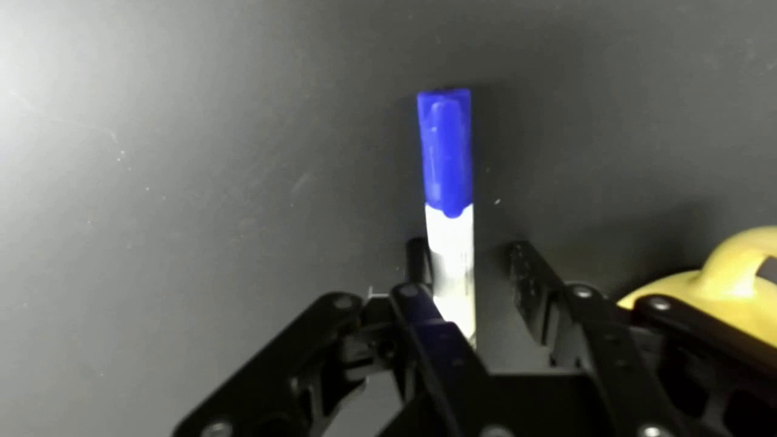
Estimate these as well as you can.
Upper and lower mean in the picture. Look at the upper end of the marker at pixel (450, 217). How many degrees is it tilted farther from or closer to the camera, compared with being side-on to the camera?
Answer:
29 degrees closer
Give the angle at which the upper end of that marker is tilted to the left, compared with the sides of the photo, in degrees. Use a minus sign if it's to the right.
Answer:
4
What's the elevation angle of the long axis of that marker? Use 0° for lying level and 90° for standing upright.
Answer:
1 degree
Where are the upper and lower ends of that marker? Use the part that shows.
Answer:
(441, 90) and (460, 344)
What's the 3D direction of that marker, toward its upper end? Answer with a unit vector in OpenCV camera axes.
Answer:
(-0.13, -0.89, -0.44)
